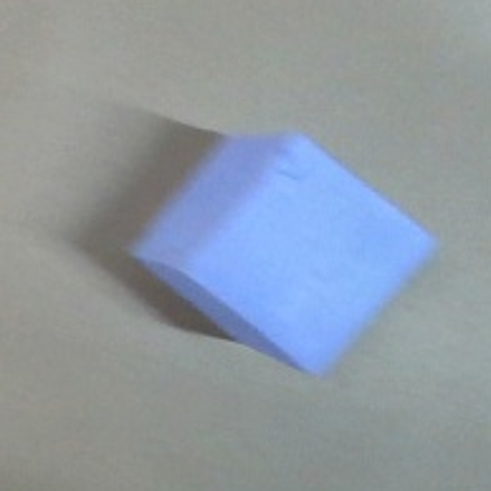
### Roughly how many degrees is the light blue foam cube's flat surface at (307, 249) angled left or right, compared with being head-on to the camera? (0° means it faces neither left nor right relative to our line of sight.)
26 deg right

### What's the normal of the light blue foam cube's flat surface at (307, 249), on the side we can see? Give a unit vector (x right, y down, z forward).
[0.39, 0.10, -0.92]

